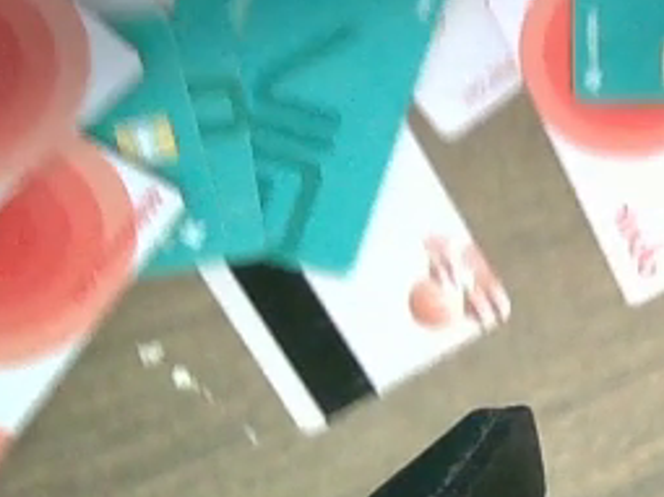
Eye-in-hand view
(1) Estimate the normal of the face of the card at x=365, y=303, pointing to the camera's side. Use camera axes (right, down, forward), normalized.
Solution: [-0.05, 0.16, -0.99]
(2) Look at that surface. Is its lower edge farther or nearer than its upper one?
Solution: farther
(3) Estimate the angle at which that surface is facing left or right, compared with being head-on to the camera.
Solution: 1° left
